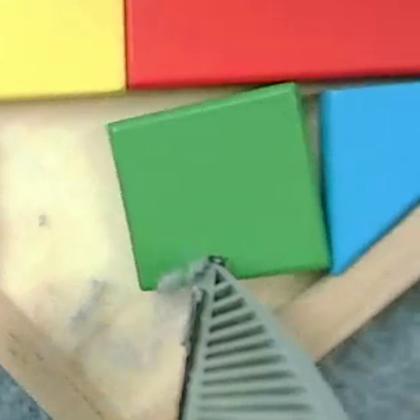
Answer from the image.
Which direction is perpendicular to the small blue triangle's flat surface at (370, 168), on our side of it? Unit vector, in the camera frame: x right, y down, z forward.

(0.06, 0.14, -0.99)

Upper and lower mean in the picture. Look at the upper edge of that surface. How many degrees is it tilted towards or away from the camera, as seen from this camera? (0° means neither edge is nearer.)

5° towards the camera.

